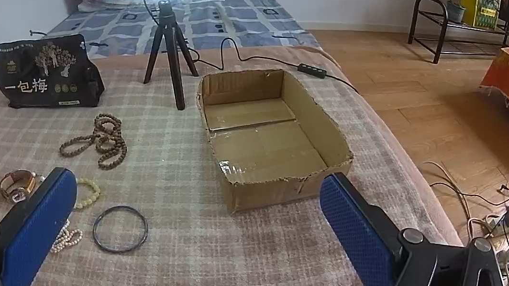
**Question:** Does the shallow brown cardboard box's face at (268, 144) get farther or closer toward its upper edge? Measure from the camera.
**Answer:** Farther

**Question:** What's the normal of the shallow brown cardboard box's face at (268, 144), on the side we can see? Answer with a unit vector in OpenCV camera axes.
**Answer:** [0.06, -0.76, -0.64]

